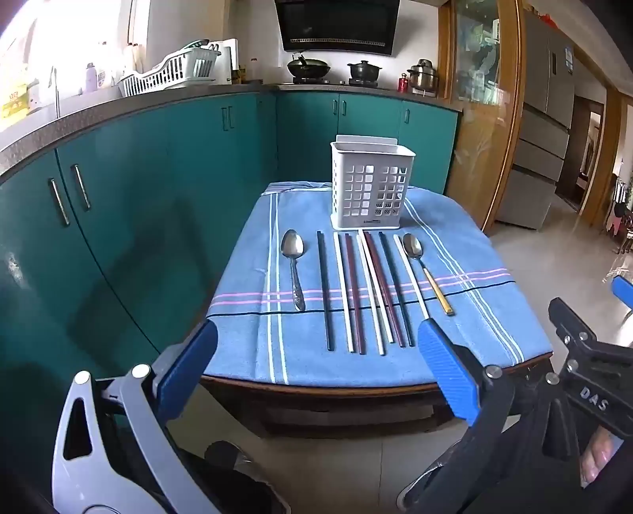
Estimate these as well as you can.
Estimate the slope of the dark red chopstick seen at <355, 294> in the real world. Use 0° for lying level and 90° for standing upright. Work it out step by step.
Ends: lower <361, 354>; upper <347, 233>
Axis, upper to lower (right, down, forward): [-0.03, 0.63, -0.78]
Up: [0.02, -0.77, -0.63]
Result: 0°
